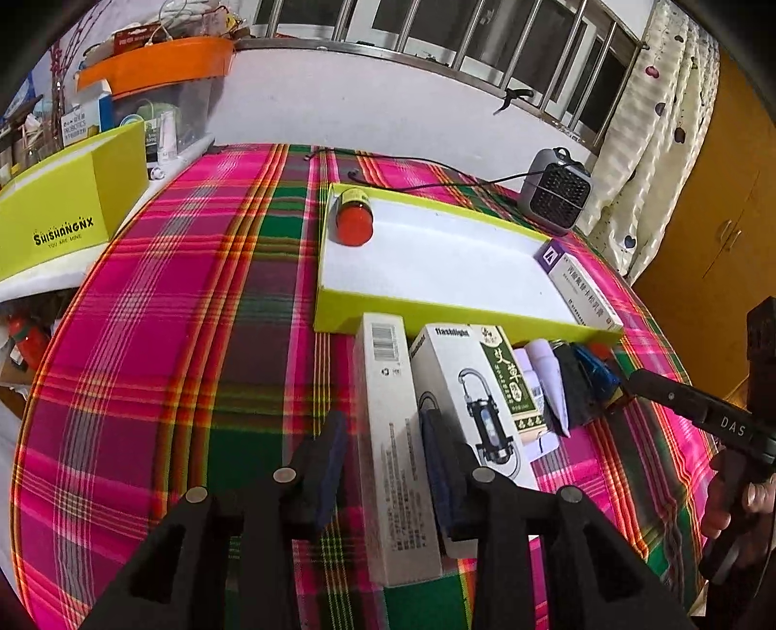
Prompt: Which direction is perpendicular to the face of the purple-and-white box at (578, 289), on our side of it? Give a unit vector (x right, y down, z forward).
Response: (-0.93, -0.14, -0.33)

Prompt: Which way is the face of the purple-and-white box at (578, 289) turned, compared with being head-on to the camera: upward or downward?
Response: Upward.

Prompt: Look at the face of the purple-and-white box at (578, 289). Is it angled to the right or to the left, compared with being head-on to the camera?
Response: To the left.

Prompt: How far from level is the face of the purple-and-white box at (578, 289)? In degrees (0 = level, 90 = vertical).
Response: 84°.

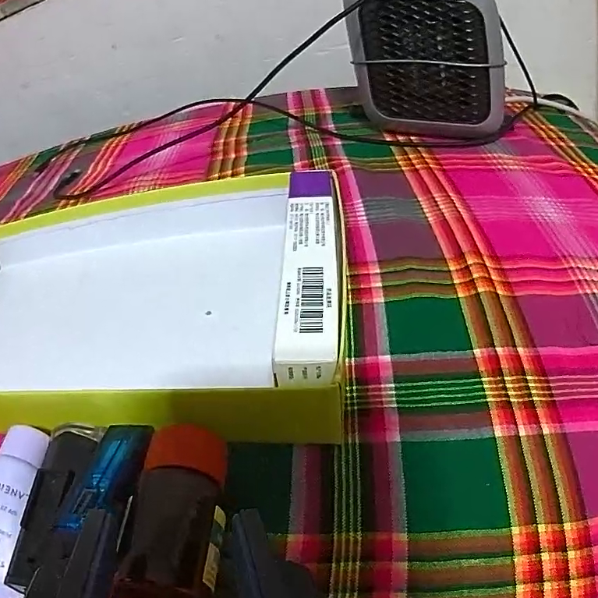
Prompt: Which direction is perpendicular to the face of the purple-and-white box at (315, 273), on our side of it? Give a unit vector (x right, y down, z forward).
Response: (-0.13, -0.75, -0.65)

